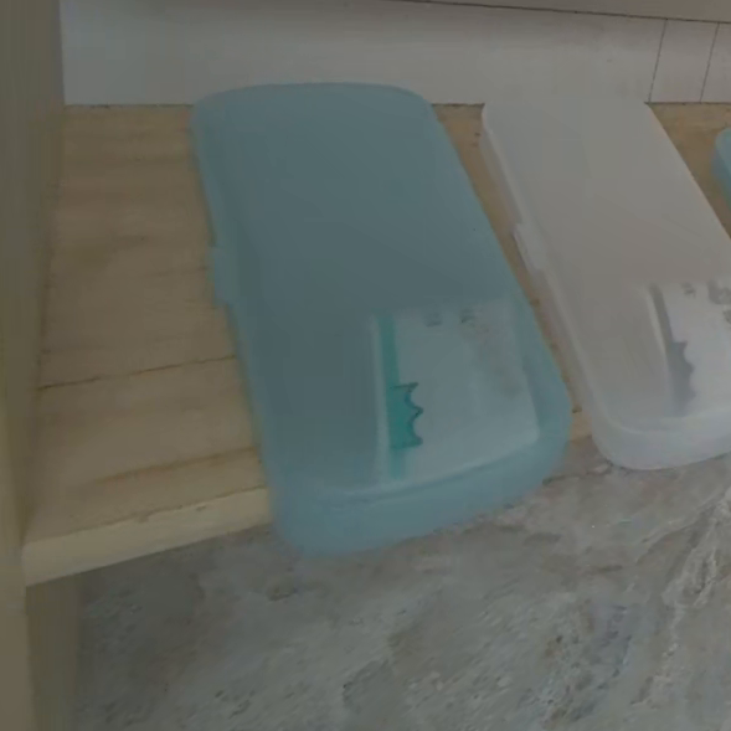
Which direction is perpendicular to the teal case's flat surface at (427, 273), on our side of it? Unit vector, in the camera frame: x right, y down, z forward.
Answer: (-0.09, -0.71, -0.70)
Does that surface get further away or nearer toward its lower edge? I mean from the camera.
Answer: nearer
